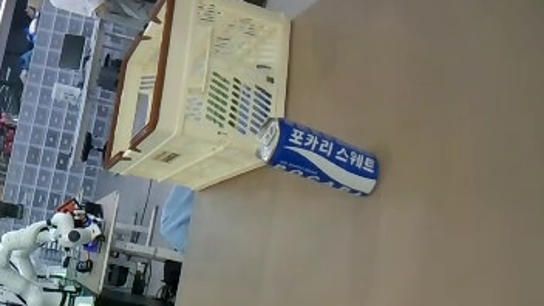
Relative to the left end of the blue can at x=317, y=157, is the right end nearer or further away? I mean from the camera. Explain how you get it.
Ends: right x=377, y=178; left x=257, y=137
Axis, left to right (right, down, forward): (0.90, 0.27, 0.35)
Result: further away
